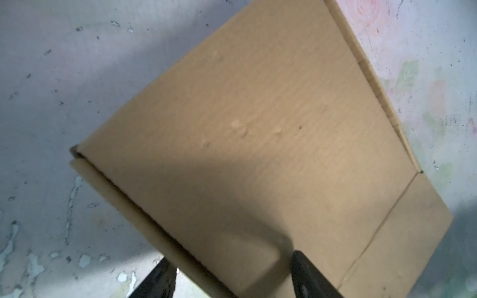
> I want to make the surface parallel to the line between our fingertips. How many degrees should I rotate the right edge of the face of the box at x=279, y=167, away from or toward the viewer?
turn it 16 degrees toward the viewer
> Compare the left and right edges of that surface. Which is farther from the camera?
the right edge
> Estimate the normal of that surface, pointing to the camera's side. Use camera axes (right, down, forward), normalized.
[0.32, -0.07, -0.94]
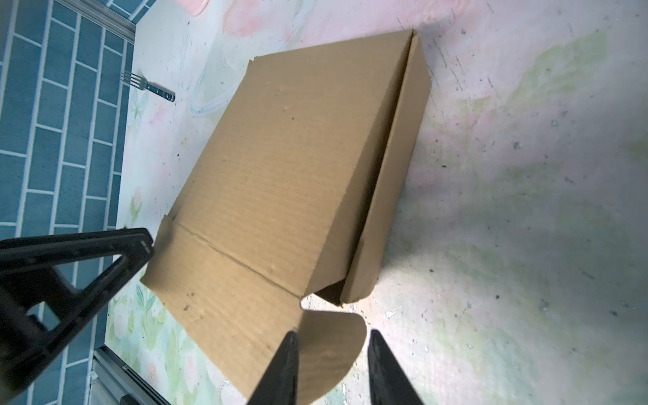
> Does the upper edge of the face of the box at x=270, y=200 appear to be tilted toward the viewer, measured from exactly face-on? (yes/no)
no
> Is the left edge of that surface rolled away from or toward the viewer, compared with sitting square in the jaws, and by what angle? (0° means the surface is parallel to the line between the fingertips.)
27 degrees away from the viewer
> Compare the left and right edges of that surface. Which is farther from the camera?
the left edge
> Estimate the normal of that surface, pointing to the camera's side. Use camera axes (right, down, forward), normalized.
[-0.47, -0.39, -0.79]
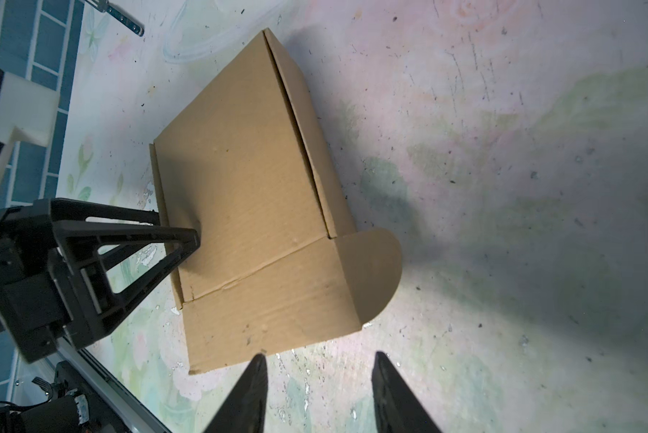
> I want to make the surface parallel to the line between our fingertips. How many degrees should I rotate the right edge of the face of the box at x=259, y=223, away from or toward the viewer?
turn it 29 degrees away from the viewer
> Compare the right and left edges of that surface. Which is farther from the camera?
the left edge
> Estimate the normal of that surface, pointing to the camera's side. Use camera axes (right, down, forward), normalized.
[-0.45, -0.12, -0.89]
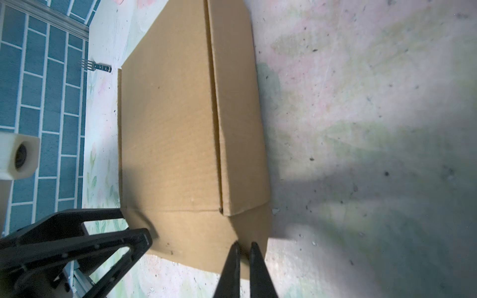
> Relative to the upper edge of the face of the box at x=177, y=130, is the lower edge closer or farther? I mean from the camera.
closer
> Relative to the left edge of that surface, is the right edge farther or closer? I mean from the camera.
closer
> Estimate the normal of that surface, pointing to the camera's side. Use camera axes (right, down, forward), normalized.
[-0.63, -0.08, -0.78]
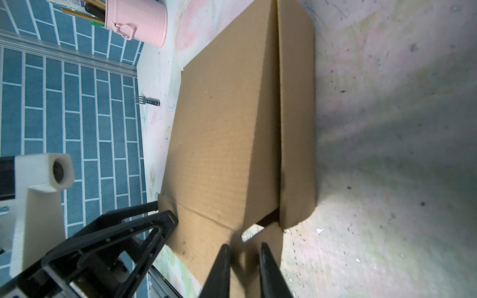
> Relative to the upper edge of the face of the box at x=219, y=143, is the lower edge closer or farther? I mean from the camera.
closer
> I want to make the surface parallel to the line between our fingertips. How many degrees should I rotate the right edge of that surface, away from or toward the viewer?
turn it 47 degrees away from the viewer
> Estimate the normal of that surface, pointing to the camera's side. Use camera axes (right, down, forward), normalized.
[-0.74, -0.23, -0.63]
